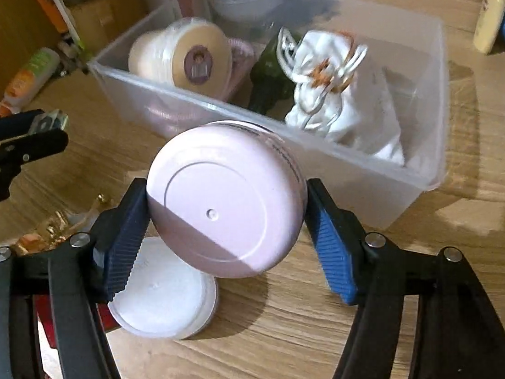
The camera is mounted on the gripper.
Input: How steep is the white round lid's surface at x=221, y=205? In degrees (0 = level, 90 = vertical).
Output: 47 deg
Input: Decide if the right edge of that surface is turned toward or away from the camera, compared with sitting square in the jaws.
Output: Toward
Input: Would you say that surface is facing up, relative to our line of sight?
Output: No
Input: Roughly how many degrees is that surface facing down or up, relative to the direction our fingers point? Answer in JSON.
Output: {"direction": "up", "degrees": 11}
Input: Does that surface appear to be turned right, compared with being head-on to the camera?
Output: No
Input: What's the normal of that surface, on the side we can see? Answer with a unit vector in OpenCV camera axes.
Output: [-0.30, 0.31, -0.90]
